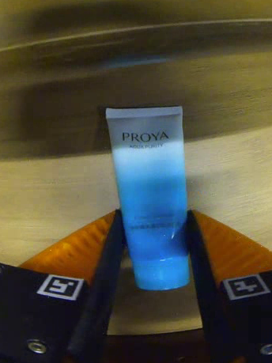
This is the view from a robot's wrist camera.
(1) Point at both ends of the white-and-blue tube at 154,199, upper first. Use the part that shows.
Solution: 147,106 and 162,290
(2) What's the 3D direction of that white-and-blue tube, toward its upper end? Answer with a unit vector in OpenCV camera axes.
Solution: [-0.06, -0.99, -0.08]
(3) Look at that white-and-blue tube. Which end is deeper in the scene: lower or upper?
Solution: Lower
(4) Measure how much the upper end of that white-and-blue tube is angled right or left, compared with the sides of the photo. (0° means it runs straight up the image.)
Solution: Left by 5 deg
